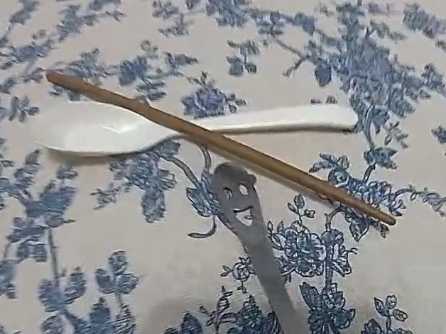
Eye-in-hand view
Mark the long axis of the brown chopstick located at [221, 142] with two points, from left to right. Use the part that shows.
[46, 73] and [394, 223]
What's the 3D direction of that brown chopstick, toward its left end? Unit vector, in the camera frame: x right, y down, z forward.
[-0.84, -0.39, 0.38]
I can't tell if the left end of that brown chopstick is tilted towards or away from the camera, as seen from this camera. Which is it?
Away.
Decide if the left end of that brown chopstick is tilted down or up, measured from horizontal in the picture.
Up.
